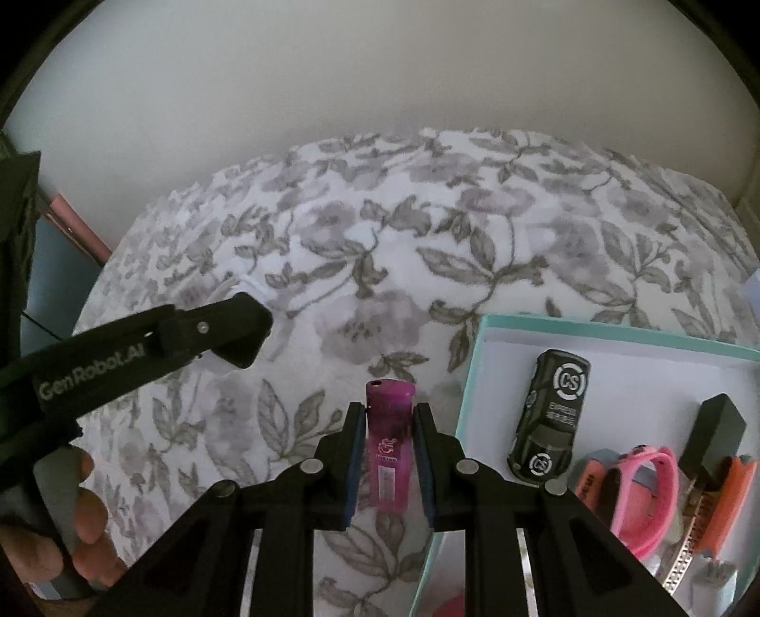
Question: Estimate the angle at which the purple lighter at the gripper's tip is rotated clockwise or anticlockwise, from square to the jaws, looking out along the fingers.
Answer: anticlockwise by 1 degree

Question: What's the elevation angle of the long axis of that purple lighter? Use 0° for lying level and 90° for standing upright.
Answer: 23 degrees

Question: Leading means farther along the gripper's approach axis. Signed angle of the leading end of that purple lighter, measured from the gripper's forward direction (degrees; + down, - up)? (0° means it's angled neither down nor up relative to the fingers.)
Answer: -73

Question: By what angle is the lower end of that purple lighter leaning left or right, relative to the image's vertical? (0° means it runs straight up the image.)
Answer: right by 1 degree

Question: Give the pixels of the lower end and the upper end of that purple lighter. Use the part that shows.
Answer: [390, 512] and [388, 379]

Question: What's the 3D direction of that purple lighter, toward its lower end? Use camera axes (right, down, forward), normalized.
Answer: x=0.01, y=0.99, z=-0.13

